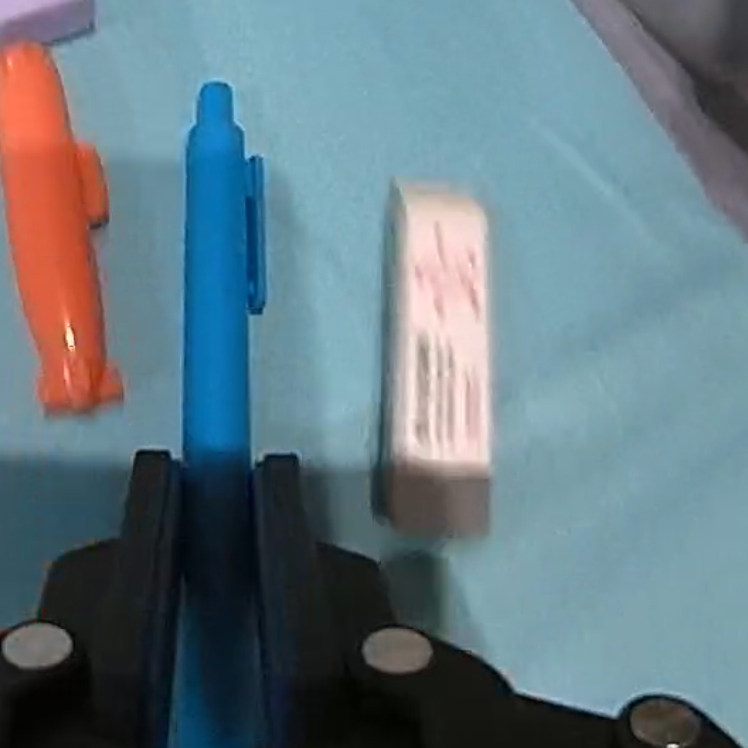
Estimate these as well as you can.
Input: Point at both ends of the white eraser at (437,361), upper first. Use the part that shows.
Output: (441,182) and (427,540)
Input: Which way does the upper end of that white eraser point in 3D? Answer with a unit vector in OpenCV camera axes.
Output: x=0.06, y=-0.94, z=0.34
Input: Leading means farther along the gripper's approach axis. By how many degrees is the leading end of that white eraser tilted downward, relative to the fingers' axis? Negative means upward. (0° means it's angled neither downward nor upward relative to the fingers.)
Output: -48
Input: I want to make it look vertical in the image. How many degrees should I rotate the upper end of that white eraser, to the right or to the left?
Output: Turn it to the left by 2°.
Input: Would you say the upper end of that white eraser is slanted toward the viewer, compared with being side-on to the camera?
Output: Nope.
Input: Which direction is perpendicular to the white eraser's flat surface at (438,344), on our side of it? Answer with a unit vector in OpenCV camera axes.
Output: x=0.26, y=-0.33, z=-0.91
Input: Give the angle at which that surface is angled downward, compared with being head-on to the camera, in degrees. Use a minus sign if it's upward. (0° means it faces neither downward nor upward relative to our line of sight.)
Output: -22
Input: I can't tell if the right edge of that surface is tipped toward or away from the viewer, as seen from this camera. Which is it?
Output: Away from the viewer.
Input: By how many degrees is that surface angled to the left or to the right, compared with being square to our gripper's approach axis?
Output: To the right by 7°.
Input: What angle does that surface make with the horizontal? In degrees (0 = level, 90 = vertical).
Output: 2°.
